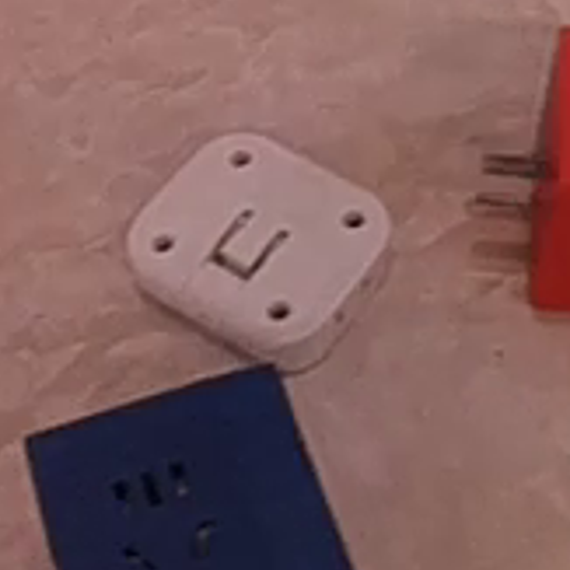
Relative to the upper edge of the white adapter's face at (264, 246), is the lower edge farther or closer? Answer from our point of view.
Closer.
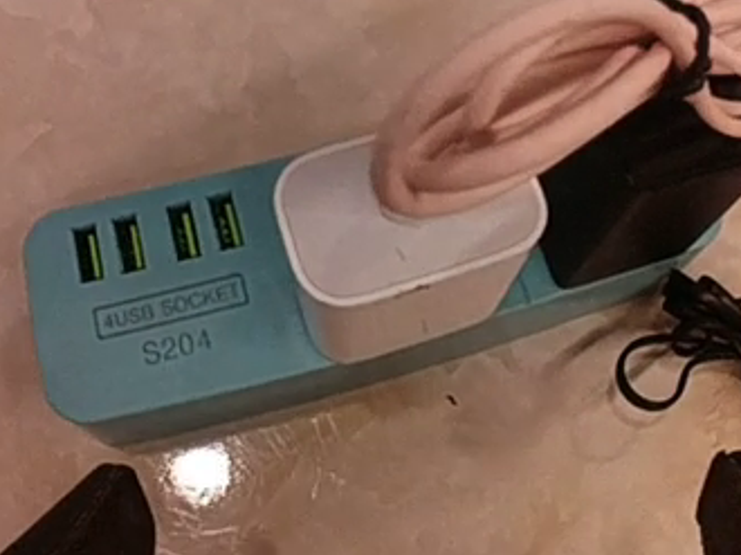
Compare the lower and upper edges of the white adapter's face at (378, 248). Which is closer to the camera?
The lower edge.
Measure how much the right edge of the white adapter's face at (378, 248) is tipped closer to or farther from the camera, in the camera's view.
Closer to the camera by 3°.
